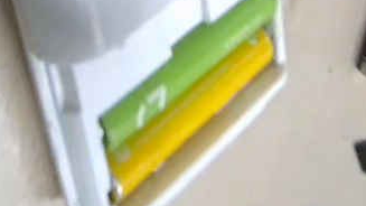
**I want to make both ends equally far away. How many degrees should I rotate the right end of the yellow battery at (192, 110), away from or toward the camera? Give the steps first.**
Ends: right (273, 39); left (108, 184)
Axis, left to right (right, down, forward): (0.68, -0.52, 0.51)
Result: Turn it toward the camera by 32 deg.

